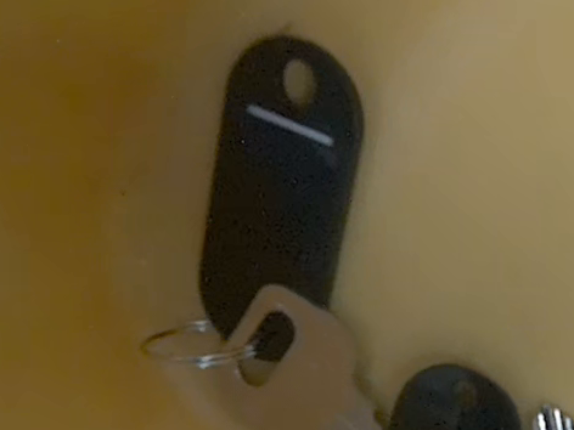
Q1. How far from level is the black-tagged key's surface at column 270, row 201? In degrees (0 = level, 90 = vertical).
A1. 0 degrees.

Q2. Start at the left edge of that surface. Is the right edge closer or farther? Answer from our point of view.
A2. Closer.

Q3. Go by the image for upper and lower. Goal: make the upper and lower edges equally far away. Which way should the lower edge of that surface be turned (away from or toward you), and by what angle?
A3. Turn it 4 degrees toward me.

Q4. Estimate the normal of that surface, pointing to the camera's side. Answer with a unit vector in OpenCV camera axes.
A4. (-0.55, 0.08, -0.83)

